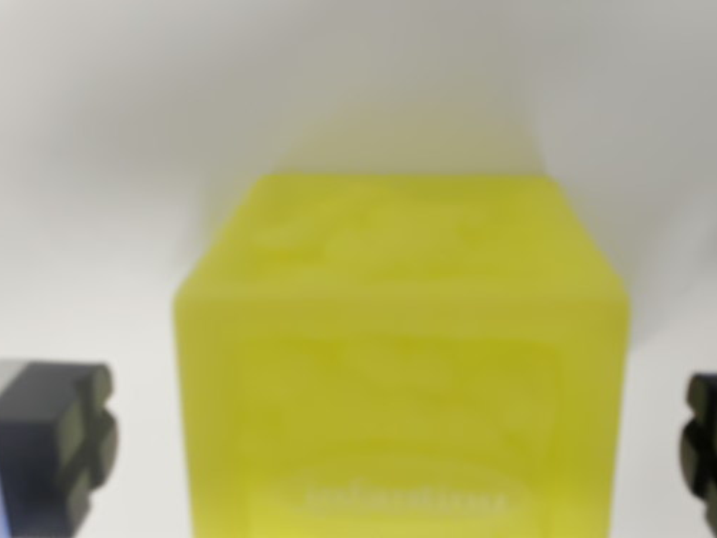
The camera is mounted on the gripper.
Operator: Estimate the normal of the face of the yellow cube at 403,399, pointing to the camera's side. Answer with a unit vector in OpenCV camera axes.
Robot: [-0.04, 0.30, -0.95]
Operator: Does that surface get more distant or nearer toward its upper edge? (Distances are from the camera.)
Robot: Nearer
